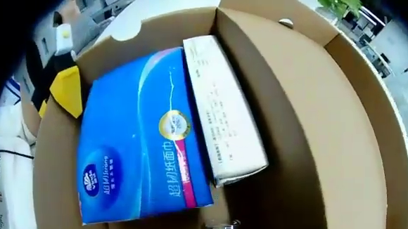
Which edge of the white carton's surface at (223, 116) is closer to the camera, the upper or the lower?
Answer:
The lower edge
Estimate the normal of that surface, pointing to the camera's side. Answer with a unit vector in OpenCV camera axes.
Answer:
(-0.08, -0.51, -0.86)
